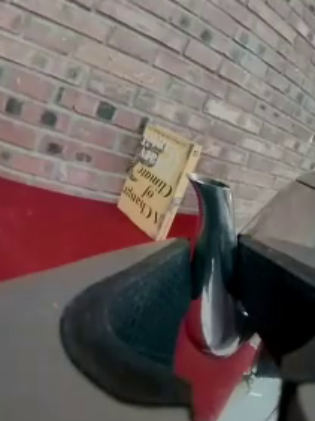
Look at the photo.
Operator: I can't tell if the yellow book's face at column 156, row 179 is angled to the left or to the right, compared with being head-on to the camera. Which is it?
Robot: Left.
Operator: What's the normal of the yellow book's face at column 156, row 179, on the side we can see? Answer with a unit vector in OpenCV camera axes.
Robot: [-0.66, 0.10, -0.74]
